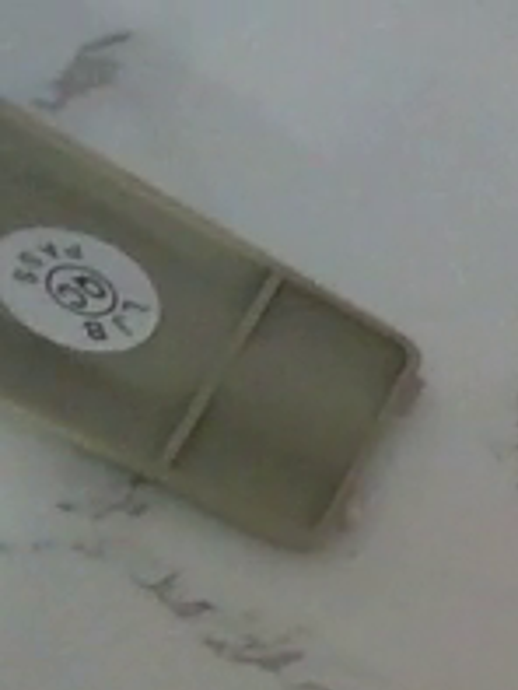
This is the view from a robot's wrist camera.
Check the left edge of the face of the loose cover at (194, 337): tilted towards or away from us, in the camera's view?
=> Towards
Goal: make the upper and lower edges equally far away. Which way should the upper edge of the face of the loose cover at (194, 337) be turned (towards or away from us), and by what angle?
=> Turn it towards us by 26 deg
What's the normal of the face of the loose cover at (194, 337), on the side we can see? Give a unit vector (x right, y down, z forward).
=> (0.17, -0.43, -0.89)
